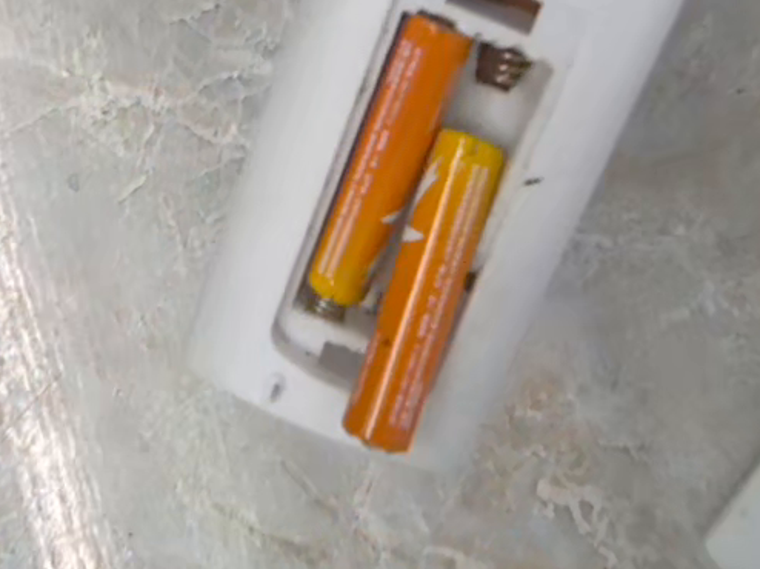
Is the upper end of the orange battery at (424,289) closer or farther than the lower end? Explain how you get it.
Ends: upper (469,135); lower (377,448)
Axis, lower to upper (right, down, forward): (0.28, -0.91, -0.30)
Result: Closer.
